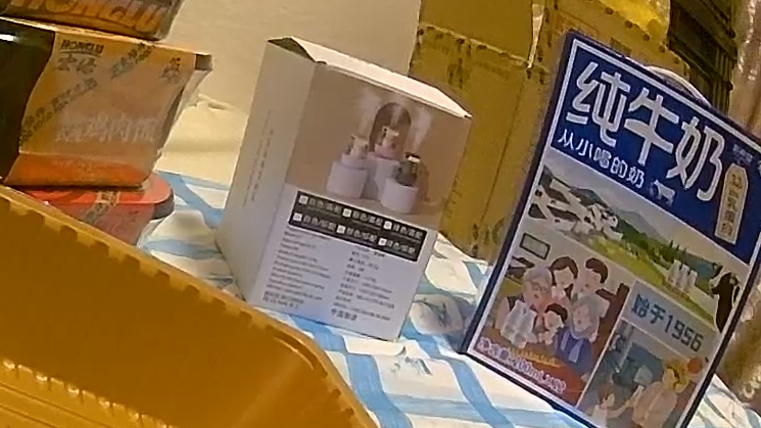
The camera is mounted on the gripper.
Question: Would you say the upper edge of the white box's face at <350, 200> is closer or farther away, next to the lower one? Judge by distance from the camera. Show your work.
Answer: Normal (right, down, forward): [0.36, 0.30, -0.89]
Result: closer

